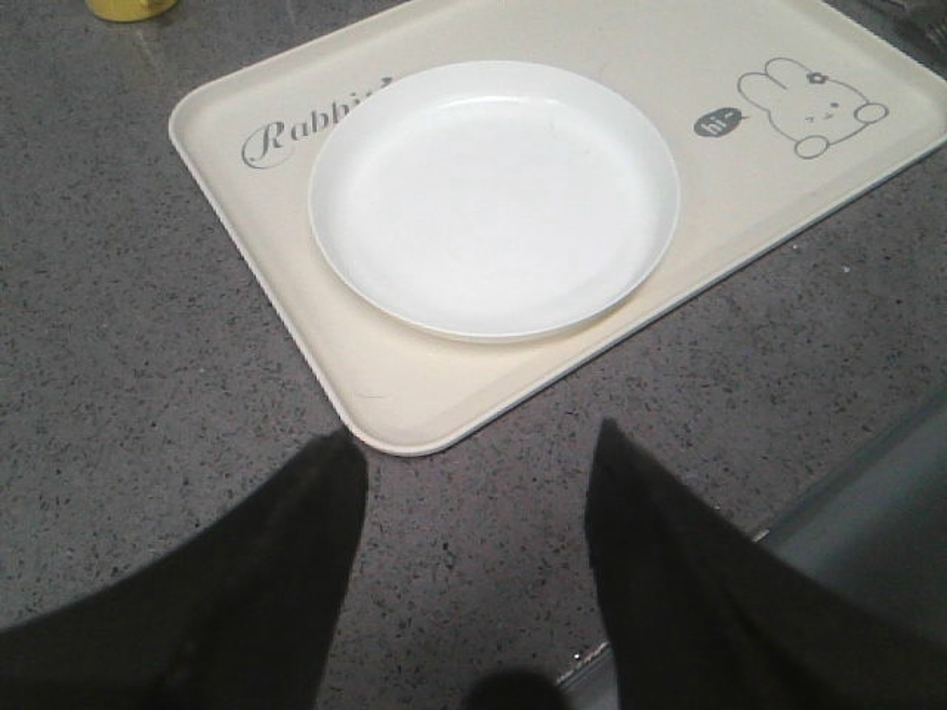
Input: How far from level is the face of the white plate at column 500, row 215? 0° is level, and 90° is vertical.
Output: 1 degree
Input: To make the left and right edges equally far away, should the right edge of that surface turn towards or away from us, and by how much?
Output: Turn it away from us by 1 degree
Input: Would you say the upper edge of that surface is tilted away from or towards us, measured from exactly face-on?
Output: Away
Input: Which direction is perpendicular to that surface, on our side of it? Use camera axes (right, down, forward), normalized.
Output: [-0.04, -0.49, -0.87]
